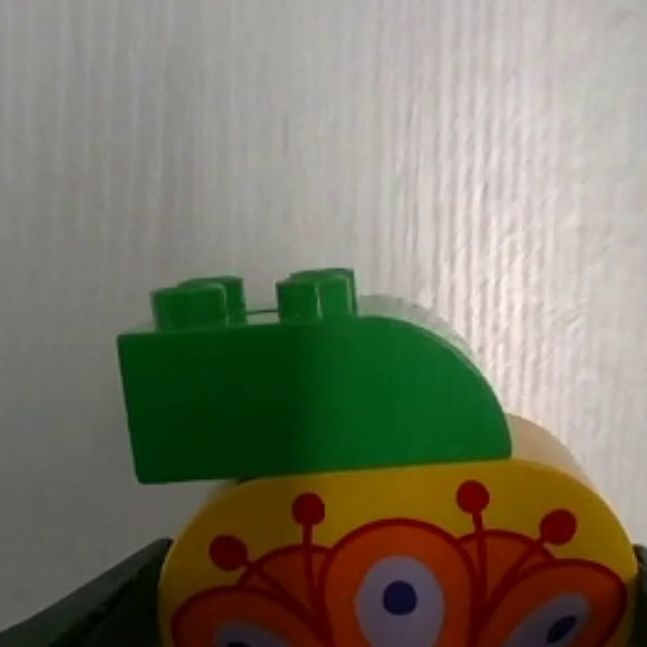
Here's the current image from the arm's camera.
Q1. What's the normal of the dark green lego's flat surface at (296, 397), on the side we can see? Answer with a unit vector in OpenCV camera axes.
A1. x=-0.09, y=0.05, z=-0.99

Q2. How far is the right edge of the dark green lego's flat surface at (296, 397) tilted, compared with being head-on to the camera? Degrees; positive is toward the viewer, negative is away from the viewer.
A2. 7

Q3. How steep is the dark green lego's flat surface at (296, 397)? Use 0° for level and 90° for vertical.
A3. 6°

